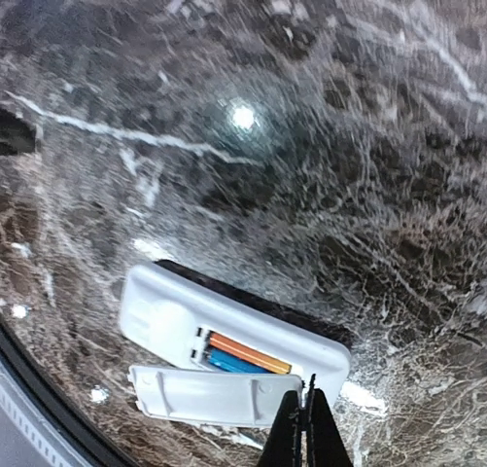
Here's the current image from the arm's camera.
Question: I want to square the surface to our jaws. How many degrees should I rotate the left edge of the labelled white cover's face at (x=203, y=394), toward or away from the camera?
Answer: turn it 2° away from the camera

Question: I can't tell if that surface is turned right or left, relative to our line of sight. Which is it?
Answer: left

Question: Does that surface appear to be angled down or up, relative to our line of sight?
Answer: down

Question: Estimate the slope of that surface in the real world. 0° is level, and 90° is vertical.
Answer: 14°

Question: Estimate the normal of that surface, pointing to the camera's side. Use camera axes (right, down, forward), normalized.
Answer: x=-0.14, y=0.20, z=-0.97

